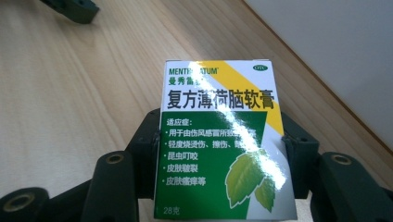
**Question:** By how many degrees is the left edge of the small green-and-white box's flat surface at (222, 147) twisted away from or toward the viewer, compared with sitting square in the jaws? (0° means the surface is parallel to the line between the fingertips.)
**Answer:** away by 2 degrees

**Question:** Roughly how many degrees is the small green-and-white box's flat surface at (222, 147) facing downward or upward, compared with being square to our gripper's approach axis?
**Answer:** up by 42 degrees

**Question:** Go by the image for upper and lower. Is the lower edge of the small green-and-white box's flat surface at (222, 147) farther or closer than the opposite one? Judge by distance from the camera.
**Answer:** closer

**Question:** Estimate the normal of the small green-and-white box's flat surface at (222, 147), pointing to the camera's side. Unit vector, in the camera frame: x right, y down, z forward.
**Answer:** (-0.02, -0.41, -0.91)

